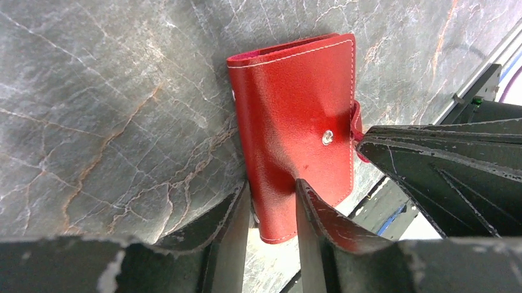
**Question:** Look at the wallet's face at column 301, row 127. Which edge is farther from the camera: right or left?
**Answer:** right

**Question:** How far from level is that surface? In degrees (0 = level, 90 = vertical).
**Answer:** 4 deg

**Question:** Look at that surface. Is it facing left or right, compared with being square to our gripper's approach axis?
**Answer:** right

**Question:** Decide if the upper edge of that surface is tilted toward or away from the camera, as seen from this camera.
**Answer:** toward

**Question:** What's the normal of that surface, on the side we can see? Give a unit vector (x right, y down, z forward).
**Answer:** [0.54, 0.32, -0.78]

